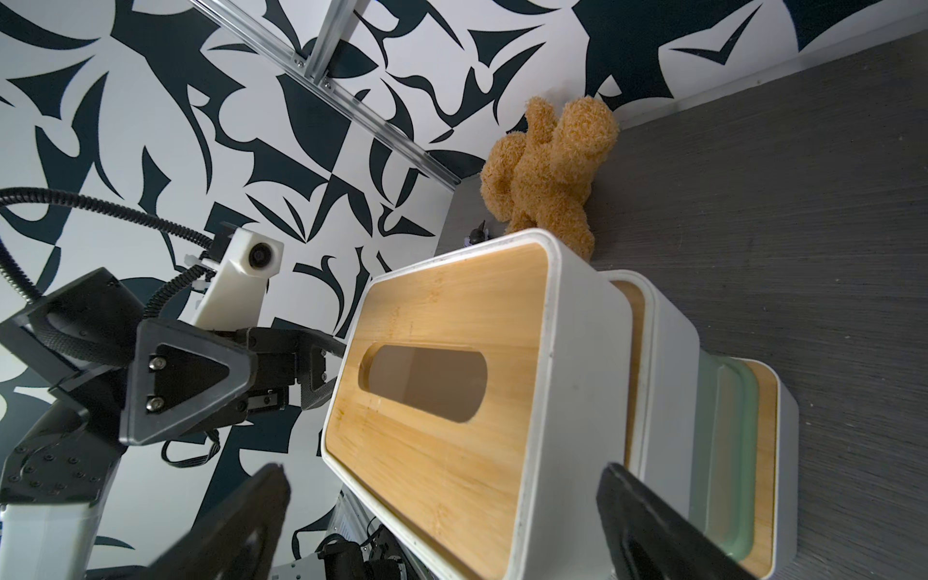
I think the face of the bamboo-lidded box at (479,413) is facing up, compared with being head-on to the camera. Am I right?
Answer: yes
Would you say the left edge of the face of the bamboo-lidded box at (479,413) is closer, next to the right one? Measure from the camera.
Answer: no
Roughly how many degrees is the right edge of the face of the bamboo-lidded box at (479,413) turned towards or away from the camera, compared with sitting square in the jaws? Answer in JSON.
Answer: {"direction": "towards", "degrees": 49}
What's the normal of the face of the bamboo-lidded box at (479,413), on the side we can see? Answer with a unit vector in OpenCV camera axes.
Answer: (-0.72, -0.35, -0.59)
